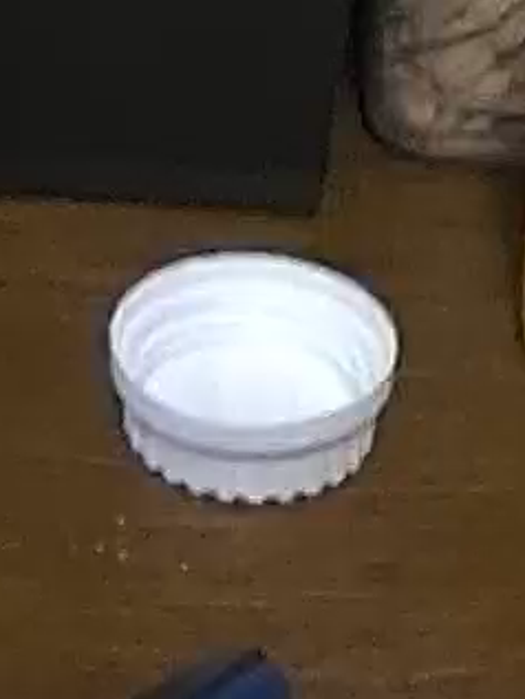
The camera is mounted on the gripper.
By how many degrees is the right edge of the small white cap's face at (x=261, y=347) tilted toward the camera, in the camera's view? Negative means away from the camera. -6
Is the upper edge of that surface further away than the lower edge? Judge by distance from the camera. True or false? True
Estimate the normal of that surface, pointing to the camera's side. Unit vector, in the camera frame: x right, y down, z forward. x=0.06, y=-0.77, z=-0.64
